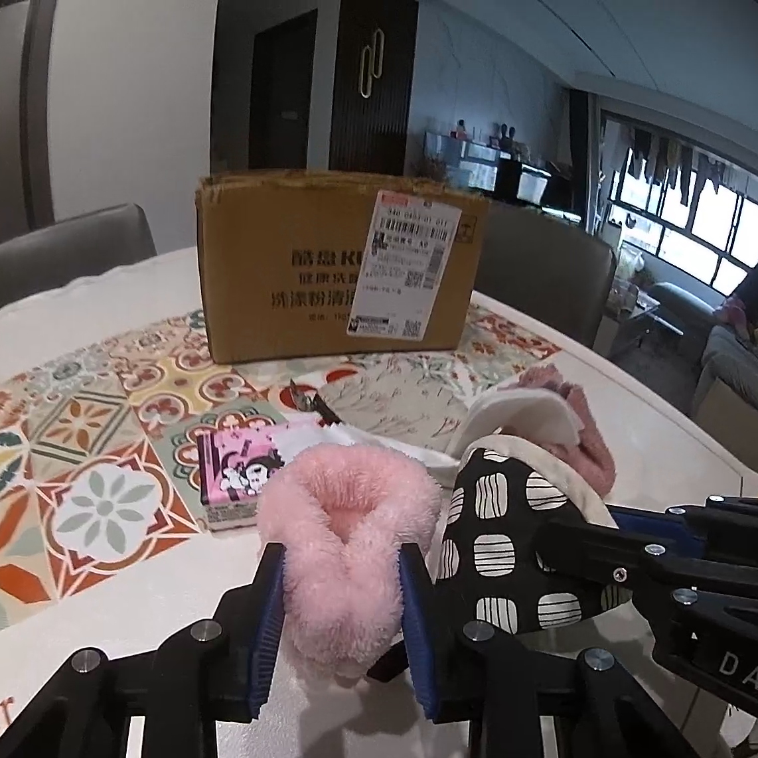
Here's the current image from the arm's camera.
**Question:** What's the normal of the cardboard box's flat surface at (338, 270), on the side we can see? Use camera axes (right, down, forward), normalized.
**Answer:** [0.32, 0.56, -0.77]

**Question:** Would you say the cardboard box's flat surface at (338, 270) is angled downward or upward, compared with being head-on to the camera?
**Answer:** Downward

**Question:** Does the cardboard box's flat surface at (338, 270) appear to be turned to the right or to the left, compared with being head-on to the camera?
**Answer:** To the right

